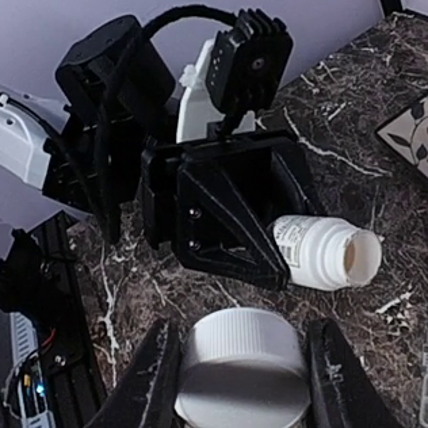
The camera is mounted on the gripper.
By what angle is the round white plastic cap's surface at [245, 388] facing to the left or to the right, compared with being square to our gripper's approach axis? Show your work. Normal (right, down, forward): (-0.02, 0.48, -0.88)
Fingers: (0.06, -0.63, 0.77)
Result: To the right by 2°
